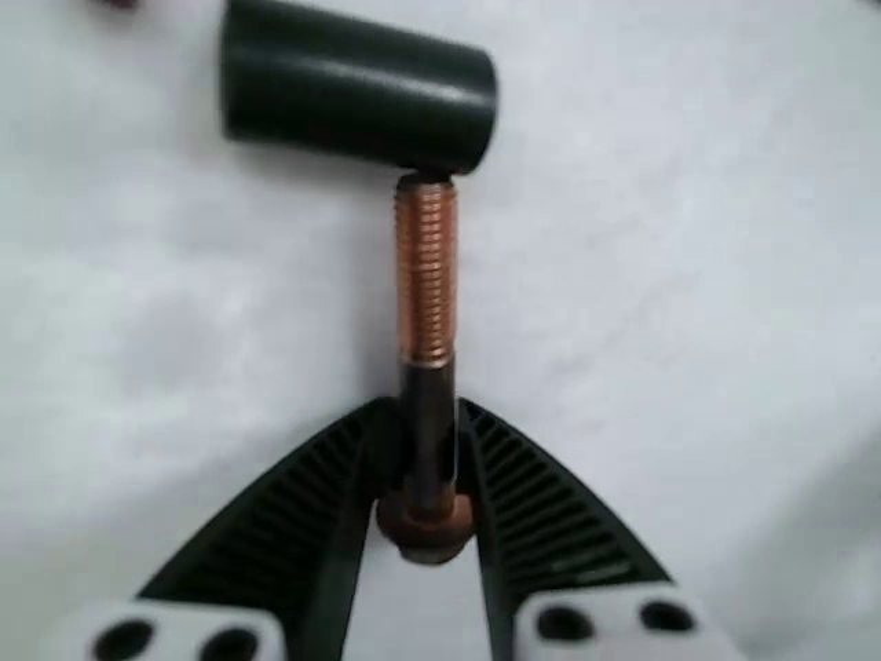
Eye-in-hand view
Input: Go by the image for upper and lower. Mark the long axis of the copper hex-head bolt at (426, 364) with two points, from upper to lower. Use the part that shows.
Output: (427, 174) and (425, 562)
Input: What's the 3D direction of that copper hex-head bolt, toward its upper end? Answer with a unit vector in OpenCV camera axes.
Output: (0.01, -0.90, -0.43)
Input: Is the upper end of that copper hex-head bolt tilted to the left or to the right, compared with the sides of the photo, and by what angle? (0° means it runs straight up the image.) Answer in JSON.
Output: {"direction": "none", "degrees": 0}
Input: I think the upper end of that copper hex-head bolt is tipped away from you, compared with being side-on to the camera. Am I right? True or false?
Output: false
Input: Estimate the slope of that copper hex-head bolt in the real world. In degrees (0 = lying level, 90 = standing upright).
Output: 0°
